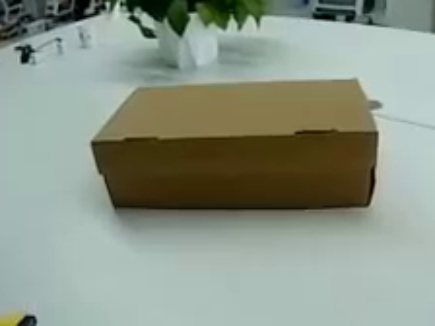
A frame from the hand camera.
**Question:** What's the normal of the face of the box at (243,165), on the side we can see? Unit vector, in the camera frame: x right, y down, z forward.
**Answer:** (-0.17, 0.54, -0.83)

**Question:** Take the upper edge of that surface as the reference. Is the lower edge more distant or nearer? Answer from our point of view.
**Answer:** more distant

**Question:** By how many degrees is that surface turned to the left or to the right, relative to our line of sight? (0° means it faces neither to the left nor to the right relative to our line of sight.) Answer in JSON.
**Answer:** {"direction": "left", "degrees": 8}

